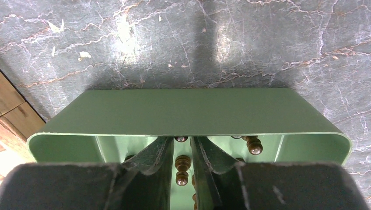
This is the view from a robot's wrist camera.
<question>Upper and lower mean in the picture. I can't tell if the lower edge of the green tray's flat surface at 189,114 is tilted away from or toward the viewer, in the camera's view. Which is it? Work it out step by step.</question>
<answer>Normal (right, down, forward): [-0.03, -0.87, -0.49]
Result: toward the viewer</answer>
